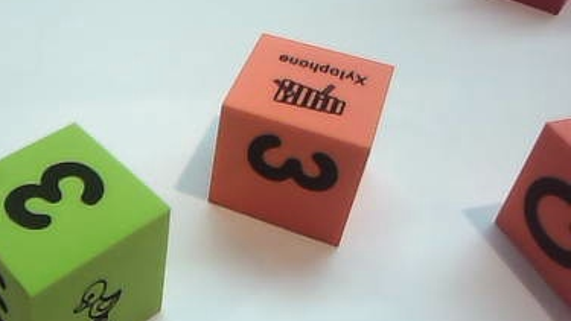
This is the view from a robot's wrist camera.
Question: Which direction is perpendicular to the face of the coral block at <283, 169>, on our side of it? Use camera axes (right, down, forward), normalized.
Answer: (-0.25, 0.61, -0.75)

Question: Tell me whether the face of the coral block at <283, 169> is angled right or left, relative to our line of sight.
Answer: left

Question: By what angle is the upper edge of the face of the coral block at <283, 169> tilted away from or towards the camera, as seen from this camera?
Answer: towards the camera by 40 degrees

